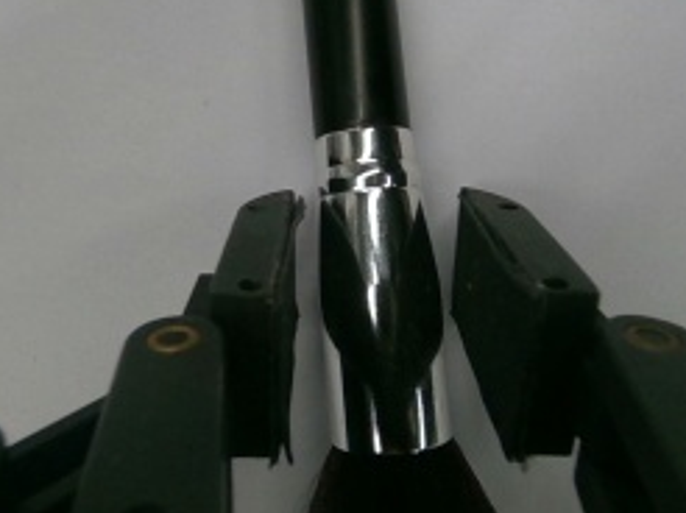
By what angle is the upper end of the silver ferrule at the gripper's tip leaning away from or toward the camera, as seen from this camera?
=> Toward the camera by 3 deg.
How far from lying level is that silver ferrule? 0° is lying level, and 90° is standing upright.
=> 1 deg.
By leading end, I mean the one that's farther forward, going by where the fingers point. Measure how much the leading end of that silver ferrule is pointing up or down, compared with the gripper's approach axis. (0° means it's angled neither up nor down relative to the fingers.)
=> Up by 68 deg.
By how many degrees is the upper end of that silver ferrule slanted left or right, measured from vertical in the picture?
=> Left by 5 deg.
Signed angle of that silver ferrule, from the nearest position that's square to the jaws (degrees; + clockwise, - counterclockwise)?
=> -5
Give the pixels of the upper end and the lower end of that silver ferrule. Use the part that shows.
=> (366, 129) and (393, 454)
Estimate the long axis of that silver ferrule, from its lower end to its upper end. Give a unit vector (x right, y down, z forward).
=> x=-0.08, y=-1.00, z=0.00
